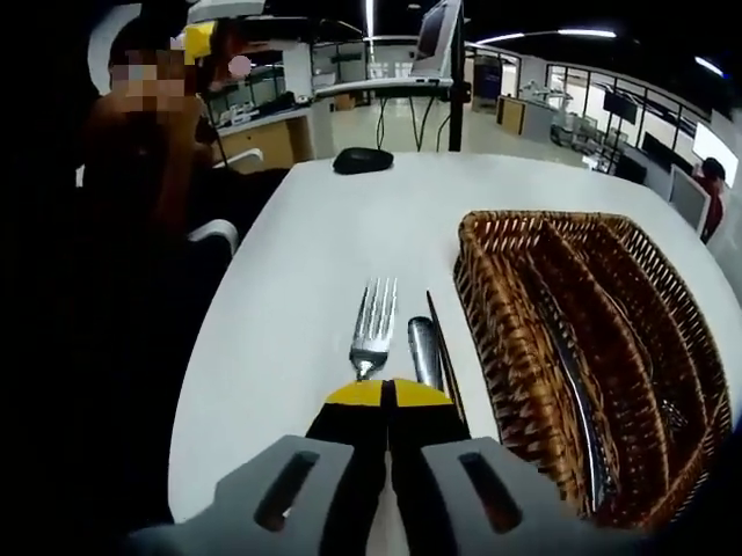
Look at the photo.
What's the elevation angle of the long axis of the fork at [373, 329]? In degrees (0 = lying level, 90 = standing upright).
4 deg.
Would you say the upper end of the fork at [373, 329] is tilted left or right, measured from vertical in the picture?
Right.
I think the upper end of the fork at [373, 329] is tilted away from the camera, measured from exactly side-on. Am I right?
Yep.
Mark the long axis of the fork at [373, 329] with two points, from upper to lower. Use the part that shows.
[383, 277] and [363, 381]
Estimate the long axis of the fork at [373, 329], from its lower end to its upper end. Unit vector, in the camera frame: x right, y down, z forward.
(0.16, -0.67, 0.73)
